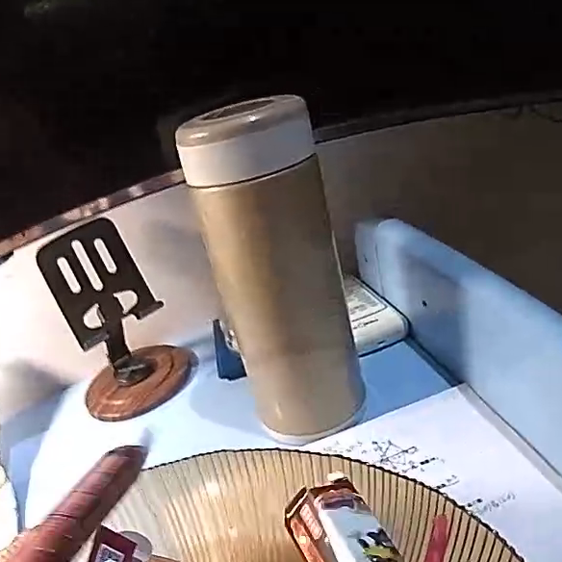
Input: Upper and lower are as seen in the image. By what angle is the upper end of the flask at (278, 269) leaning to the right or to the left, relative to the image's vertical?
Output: 15 degrees left.
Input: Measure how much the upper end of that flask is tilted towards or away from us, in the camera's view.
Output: 25 degrees towards.
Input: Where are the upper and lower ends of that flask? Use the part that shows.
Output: (236, 102) and (324, 438)
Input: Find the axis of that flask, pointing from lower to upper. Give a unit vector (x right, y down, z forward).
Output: x=-0.24, y=-0.88, z=-0.41
